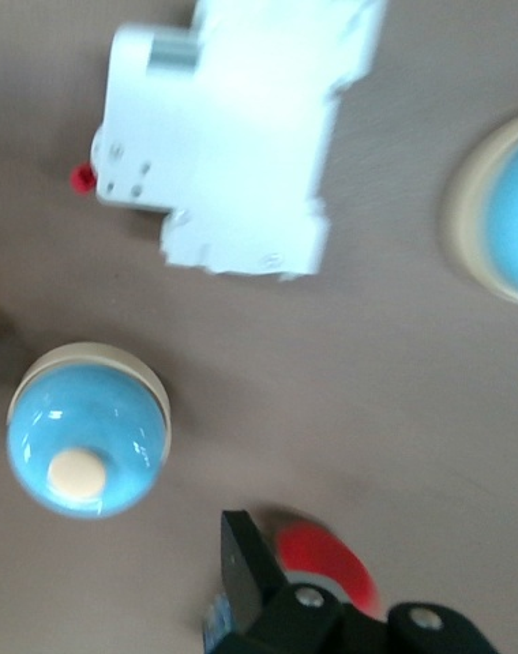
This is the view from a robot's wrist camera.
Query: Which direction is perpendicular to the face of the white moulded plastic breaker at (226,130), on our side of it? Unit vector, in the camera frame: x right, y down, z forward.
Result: x=0.18, y=0.33, z=-0.93
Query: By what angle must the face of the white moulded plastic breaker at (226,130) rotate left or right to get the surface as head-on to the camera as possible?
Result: turn it 7 deg left
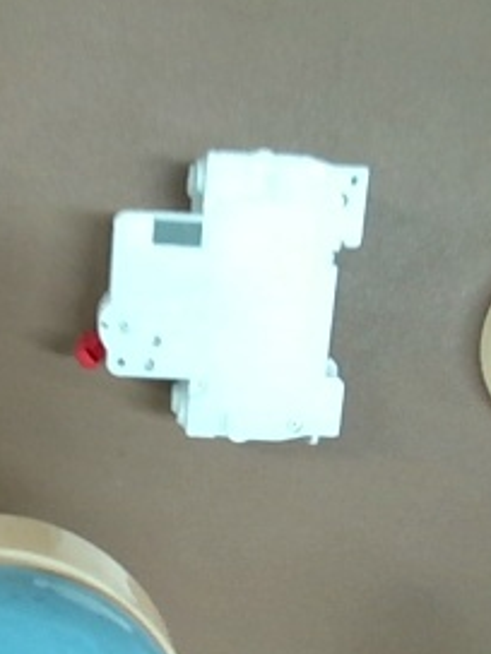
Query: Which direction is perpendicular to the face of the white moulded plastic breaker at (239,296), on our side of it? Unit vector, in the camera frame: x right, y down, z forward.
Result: x=0.17, y=0.11, z=-0.98
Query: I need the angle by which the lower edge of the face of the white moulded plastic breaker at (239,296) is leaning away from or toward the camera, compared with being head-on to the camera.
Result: 4 deg away from the camera
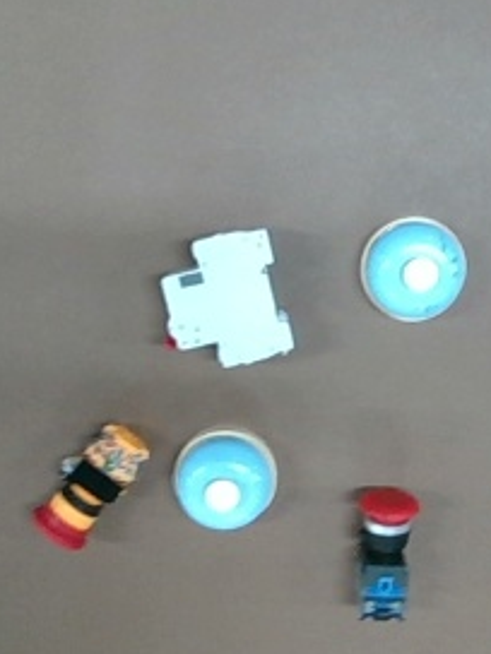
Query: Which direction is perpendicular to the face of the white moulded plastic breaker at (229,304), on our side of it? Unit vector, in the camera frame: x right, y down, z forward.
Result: x=-0.03, y=0.16, z=-0.99
